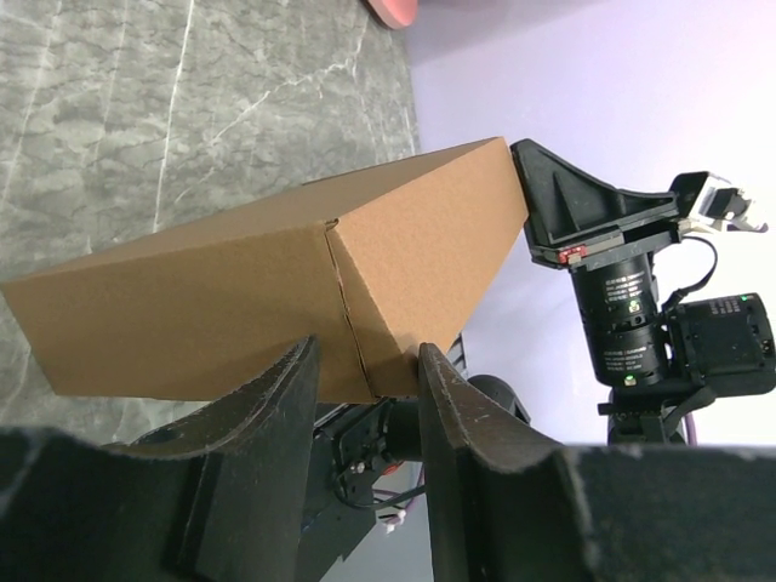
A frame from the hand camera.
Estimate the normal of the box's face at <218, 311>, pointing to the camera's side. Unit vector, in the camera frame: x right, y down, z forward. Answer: x=-0.36, y=0.40, z=-0.84
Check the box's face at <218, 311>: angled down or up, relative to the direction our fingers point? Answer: up
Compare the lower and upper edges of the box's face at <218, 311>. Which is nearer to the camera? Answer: upper
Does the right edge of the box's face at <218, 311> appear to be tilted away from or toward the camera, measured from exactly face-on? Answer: toward
